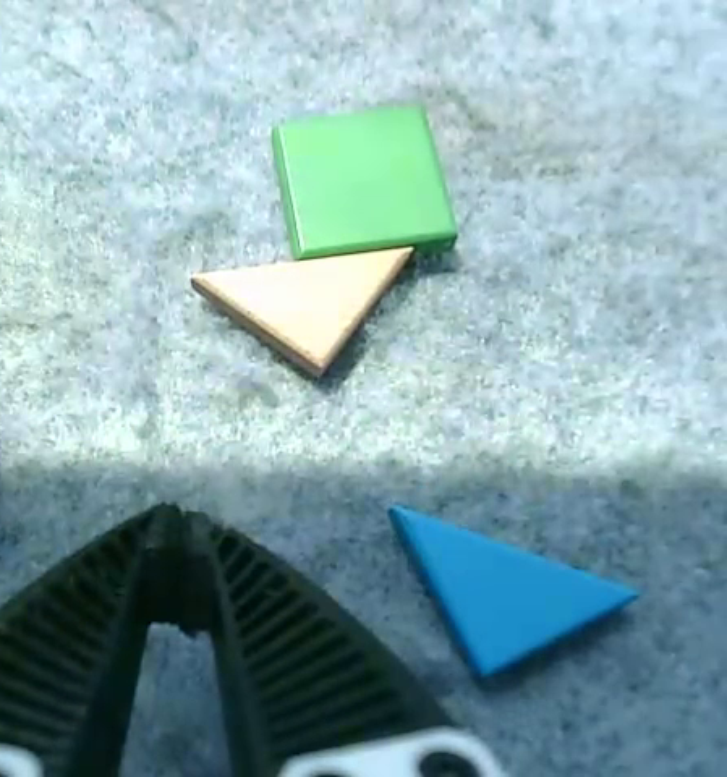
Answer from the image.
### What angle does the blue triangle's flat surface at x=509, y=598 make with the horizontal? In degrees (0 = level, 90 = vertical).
1°.

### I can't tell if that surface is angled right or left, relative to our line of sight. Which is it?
Right.

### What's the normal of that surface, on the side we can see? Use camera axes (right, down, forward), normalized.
(0.15, -0.31, -0.94)

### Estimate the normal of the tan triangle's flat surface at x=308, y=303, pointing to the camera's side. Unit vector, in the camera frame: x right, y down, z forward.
(0.16, -0.30, -0.94)

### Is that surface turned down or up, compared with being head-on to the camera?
Up.

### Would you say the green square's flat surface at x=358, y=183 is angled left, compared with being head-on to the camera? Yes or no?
No.

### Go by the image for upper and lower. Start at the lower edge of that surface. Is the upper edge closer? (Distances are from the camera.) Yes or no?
No.

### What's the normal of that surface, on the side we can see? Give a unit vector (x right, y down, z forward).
(0.14, -0.29, -0.95)

